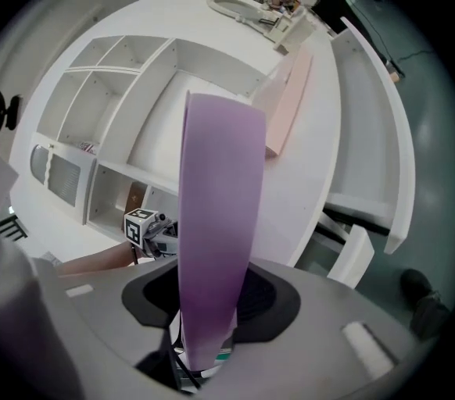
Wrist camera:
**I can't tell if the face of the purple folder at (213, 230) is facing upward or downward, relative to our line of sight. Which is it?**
Down

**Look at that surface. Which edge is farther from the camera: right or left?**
Right

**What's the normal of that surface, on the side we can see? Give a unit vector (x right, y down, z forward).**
[0.26, 0.12, -0.96]

